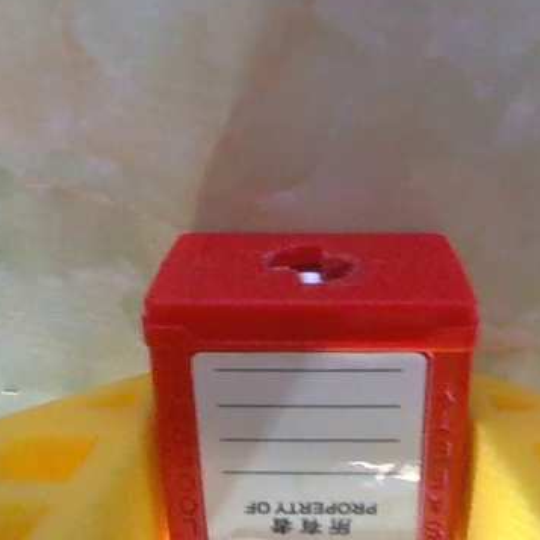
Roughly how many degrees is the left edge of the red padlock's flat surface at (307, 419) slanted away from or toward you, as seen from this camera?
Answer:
Away from me by 2°
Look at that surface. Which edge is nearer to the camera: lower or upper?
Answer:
The upper edge
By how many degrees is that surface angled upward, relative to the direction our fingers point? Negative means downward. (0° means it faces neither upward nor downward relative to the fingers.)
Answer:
11
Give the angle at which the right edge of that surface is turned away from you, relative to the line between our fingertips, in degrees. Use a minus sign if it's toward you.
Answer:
-1
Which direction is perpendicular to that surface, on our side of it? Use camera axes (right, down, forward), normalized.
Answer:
x=-0.09, y=0.45, z=-0.89
